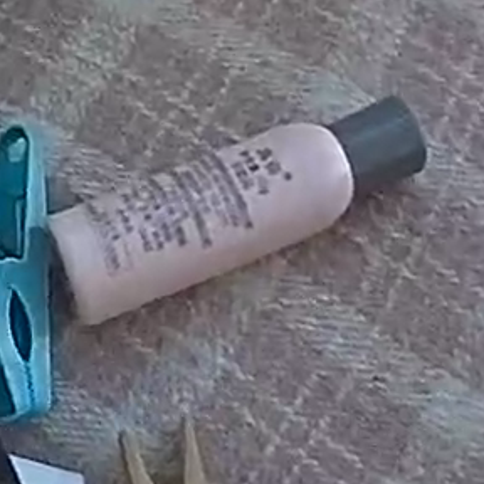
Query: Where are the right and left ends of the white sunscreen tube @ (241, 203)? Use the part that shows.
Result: (418, 125) and (61, 276)
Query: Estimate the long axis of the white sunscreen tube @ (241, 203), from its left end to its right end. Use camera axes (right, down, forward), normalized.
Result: x=0.89, y=-0.36, z=0.30
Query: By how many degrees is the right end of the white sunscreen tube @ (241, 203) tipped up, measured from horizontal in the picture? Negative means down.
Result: 23
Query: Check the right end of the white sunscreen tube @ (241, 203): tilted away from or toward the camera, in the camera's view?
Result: away from the camera
